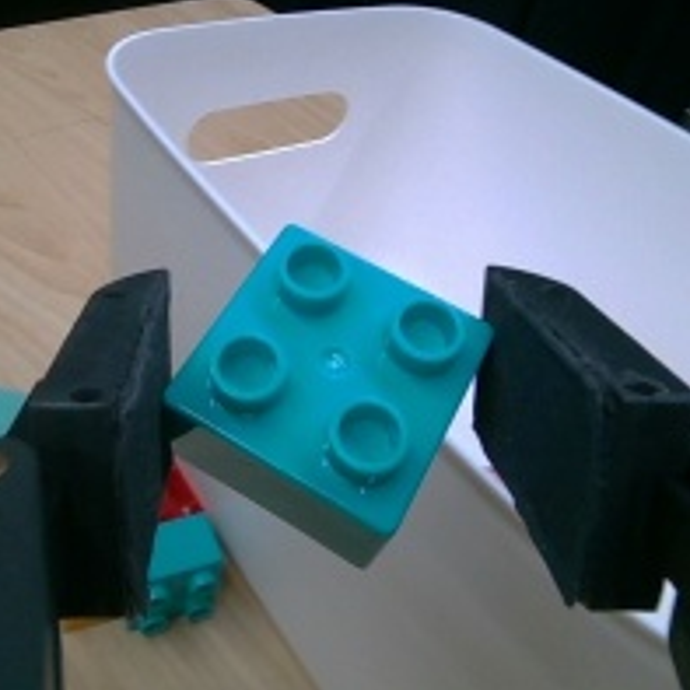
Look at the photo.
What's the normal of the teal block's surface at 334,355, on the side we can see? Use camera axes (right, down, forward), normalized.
[0.15, -0.35, -0.92]
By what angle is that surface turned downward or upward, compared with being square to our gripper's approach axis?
Upward by 44°
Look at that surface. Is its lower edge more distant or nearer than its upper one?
Nearer
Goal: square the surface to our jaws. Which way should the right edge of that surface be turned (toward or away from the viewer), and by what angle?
Turn it toward the viewer by 3°
